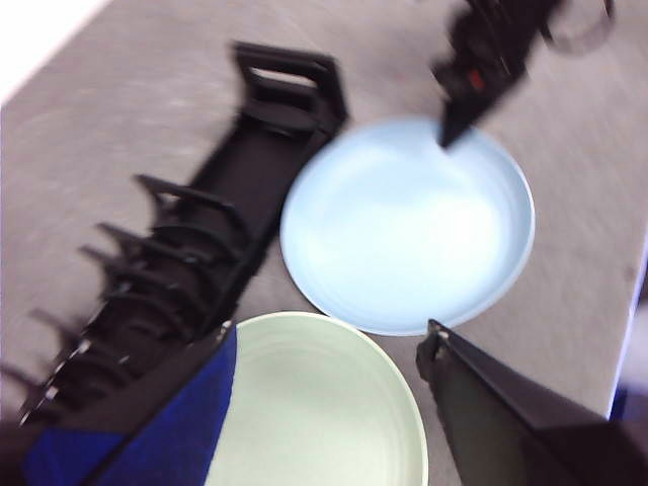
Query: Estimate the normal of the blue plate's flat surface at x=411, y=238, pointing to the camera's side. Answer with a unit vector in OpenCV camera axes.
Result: [-0.26, -0.46, -0.85]
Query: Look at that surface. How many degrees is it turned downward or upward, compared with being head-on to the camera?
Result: upward by 28 degrees
